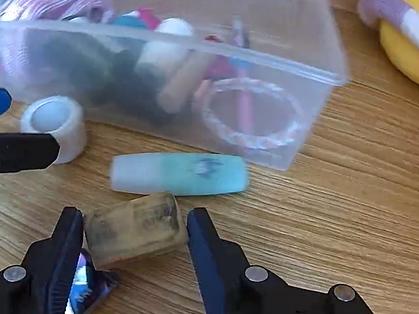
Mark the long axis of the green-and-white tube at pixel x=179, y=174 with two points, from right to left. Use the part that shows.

x=249, y=174 and x=108, y=173

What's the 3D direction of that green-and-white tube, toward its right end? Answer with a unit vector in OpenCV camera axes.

x=0.99, y=0.00, z=0.15

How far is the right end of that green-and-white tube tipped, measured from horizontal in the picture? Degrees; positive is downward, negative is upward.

0

